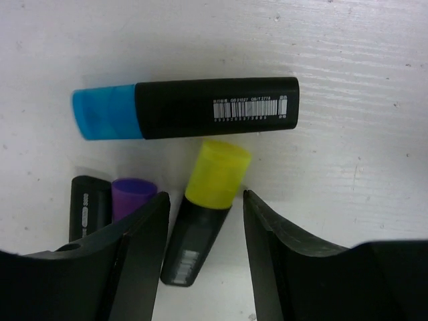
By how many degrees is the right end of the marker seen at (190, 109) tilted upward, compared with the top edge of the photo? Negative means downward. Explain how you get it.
Ends: right (299, 103); left (73, 116)
Result: 3

